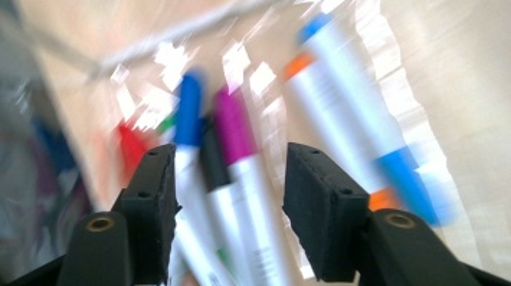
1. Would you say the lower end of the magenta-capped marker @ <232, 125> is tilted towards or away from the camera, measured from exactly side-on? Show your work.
Ends: lower <243, 162>; upper <222, 87>
Axis, upper to lower (right, down, forward): [0.28, 0.94, -0.19]
Result: towards the camera
